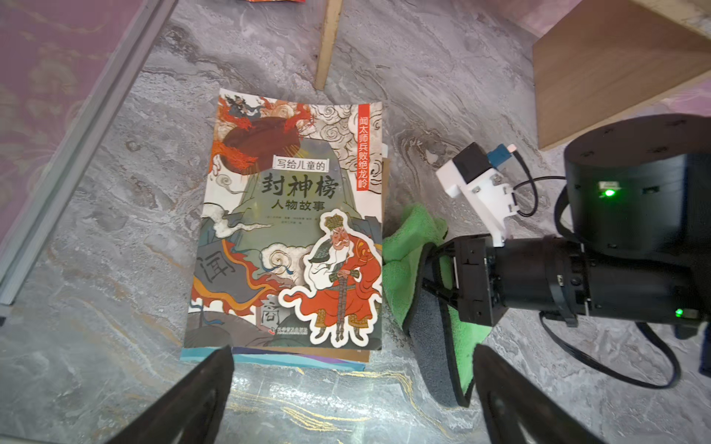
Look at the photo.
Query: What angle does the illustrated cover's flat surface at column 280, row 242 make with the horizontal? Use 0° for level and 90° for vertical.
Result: 8 degrees
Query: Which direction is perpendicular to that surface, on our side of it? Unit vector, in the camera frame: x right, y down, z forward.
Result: x=0.11, y=-0.20, z=-0.97
